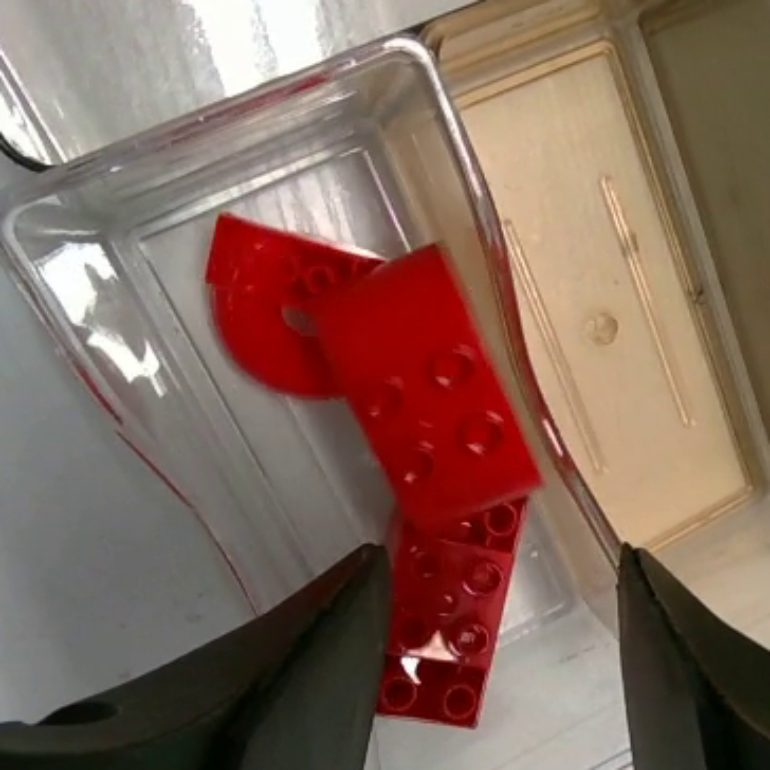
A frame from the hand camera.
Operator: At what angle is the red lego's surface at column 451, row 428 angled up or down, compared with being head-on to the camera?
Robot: down by 10°
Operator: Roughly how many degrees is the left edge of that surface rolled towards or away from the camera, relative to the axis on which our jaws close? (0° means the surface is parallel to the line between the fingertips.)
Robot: towards by 14°
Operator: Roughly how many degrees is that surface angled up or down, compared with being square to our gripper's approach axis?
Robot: up by 37°
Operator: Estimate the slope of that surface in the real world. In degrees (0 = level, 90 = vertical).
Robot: 6°
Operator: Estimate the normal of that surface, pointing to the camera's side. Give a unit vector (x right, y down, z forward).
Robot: (0.06, 0.13, -0.99)
